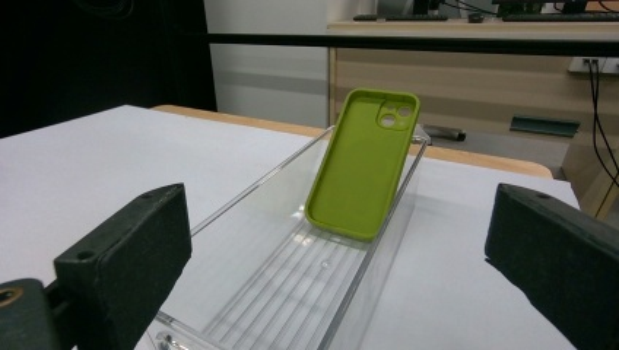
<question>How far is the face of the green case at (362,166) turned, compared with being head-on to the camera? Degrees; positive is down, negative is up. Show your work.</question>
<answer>Normal (right, down, forward): (-0.28, -0.42, -0.86)
Result: -27</answer>
